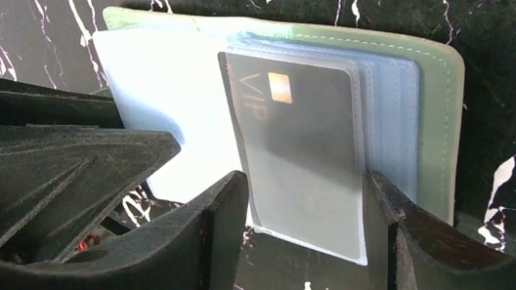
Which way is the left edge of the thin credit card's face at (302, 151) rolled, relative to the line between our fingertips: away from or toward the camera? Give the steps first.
Normal (right, down, forward): (-0.55, 0.51, -0.66)
Line between the fingertips: (0.99, 0.00, -0.14)
Result: away from the camera
